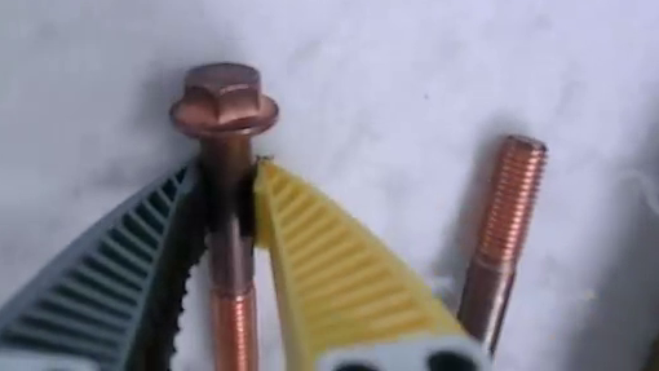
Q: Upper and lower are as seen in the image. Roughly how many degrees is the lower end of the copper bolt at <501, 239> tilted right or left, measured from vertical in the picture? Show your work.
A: Ends: lower <470, 344>; upper <530, 138>
Result: 16 deg left
